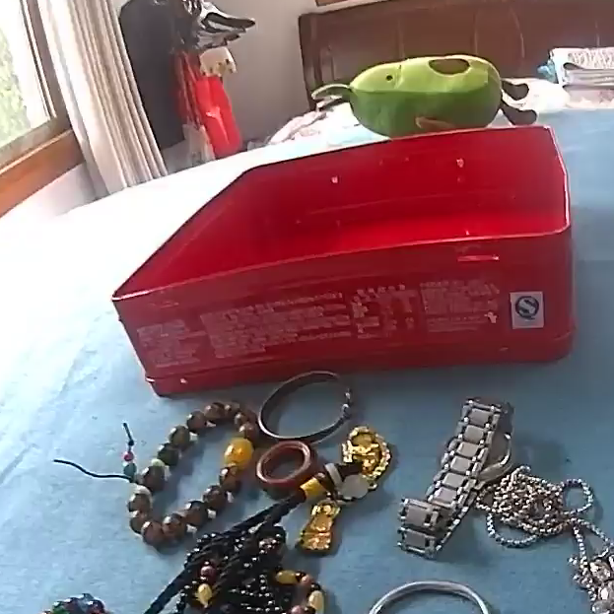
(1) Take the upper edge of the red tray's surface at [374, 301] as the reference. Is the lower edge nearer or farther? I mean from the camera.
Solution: Farther
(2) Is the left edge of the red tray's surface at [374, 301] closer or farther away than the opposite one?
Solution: Farther away
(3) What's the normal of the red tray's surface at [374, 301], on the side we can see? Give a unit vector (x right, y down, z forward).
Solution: x=-0.27, y=0.48, z=-0.83
